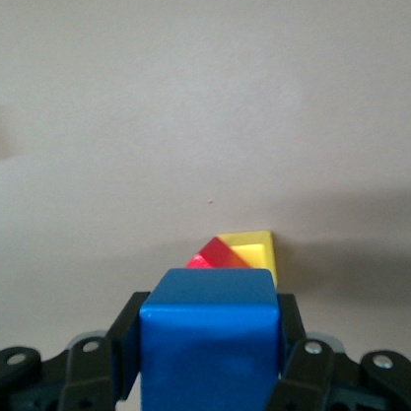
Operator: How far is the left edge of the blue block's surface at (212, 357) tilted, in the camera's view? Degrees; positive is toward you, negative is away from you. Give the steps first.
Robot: Normal (right, down, forward): x=-0.11, y=0.09, z=-0.99
Result: -5
